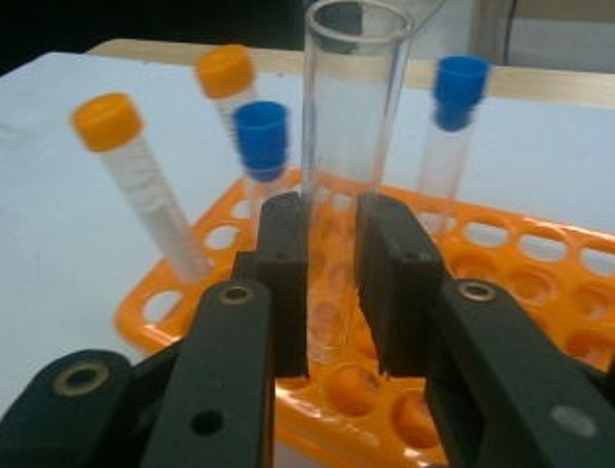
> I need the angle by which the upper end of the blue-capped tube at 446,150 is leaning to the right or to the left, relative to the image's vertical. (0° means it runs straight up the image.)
10 degrees to the right
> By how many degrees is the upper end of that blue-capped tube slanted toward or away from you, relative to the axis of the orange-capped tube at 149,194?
2 degrees toward me
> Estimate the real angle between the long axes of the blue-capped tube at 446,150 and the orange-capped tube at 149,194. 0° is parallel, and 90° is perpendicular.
6 degrees
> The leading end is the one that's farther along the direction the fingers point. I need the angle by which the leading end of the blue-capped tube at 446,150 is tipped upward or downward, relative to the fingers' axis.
59 degrees downward
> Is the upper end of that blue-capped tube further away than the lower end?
No
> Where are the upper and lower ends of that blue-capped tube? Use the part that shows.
463,56 and 431,236
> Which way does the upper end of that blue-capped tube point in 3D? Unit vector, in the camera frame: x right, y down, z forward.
[-0.10, -0.66, -0.75]
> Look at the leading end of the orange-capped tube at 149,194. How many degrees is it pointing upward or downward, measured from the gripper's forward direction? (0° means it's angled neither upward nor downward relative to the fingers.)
62 degrees downward
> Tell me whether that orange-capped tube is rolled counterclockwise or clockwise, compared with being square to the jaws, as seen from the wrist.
Counterclockwise
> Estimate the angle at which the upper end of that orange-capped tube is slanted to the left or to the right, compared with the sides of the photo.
30 degrees to the left
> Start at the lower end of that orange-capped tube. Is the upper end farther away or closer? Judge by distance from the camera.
Closer
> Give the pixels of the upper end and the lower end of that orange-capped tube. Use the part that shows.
94,99 and 199,279
